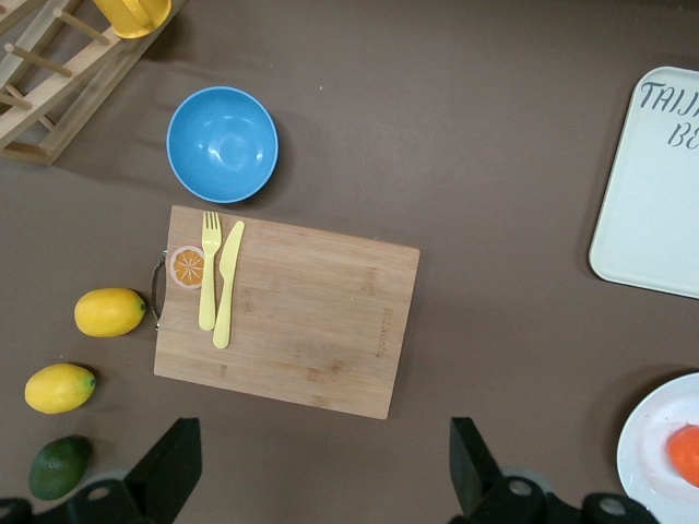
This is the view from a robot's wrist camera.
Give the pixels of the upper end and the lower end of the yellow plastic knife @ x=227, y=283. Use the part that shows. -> x=234, y=220 and x=220, y=348
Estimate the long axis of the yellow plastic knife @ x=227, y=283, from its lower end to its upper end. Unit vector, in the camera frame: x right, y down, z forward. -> (0.14, -0.98, -0.11)
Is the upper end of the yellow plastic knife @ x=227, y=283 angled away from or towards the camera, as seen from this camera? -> towards
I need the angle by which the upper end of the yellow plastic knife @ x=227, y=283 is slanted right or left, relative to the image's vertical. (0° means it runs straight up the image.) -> 6 deg right
